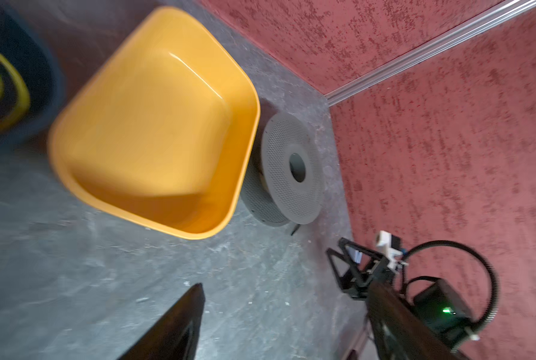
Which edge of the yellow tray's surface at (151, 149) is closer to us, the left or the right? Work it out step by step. Normal (right, down, forward): x=0.73, y=-0.18, z=-0.65
Result: left
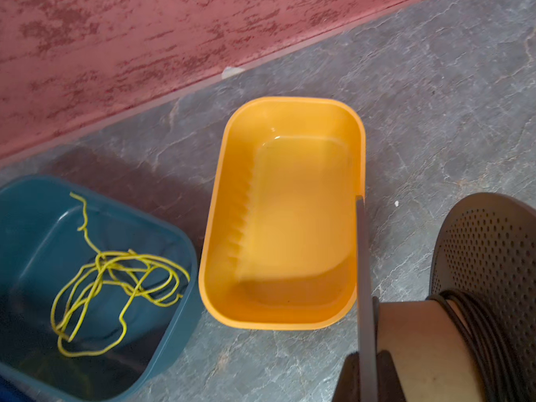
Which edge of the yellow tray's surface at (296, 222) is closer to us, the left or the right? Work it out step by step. Normal (right, down, forward): x=-0.30, y=-0.30, z=-0.91
Result: right
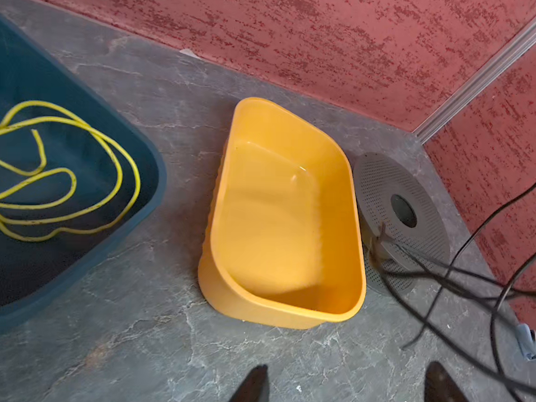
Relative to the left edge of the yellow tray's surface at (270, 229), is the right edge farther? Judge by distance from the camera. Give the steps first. Normal (right, down, forward): x=0.48, y=-0.52, z=-0.70
Result: yes
